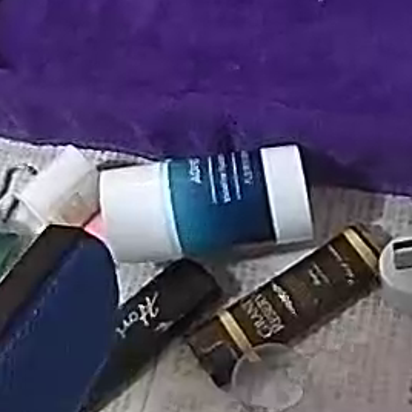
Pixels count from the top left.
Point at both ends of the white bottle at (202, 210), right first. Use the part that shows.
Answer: (311, 199) and (94, 220)
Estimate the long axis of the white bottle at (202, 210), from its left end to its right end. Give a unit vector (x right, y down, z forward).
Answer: [0.99, -0.11, -0.08]
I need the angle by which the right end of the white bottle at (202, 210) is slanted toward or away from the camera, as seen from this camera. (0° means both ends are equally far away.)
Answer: 5 deg toward the camera.
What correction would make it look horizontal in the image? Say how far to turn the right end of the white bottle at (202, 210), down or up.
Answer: Turn it 6 deg down.
